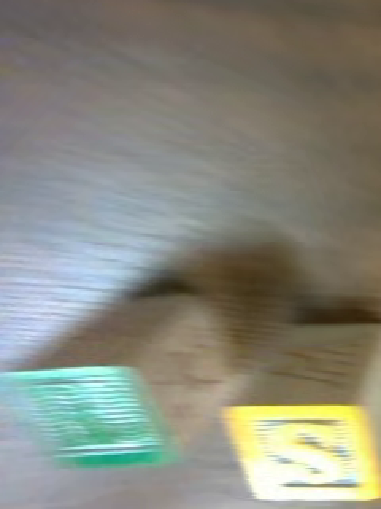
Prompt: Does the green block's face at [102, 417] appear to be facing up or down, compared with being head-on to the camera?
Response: down

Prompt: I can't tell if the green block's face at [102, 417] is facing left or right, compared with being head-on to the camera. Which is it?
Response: left

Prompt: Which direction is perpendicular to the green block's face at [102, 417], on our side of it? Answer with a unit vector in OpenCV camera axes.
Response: [-0.52, 0.48, -0.71]

